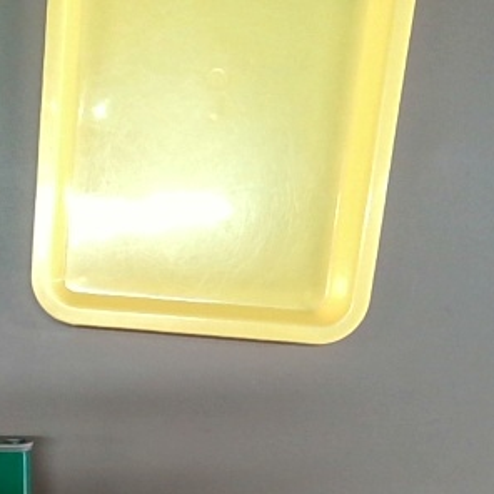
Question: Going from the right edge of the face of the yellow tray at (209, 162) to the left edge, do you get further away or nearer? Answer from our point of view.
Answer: Nearer.

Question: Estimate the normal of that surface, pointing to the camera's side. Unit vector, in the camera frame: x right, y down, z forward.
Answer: x=0.23, y=-0.05, z=-0.97

